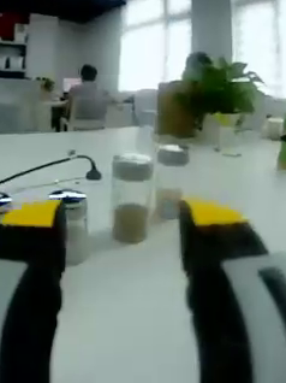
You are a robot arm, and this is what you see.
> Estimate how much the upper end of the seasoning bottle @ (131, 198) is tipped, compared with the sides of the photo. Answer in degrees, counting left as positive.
-4
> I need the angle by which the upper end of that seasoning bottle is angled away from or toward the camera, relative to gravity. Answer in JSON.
{"direction": "none", "degrees": 0}
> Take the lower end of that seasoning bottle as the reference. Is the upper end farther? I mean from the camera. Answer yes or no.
no
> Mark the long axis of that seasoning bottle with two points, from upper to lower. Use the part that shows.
(134, 153) and (128, 242)
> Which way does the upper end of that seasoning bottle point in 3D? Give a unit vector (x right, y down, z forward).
[0.07, -0.92, -0.40]
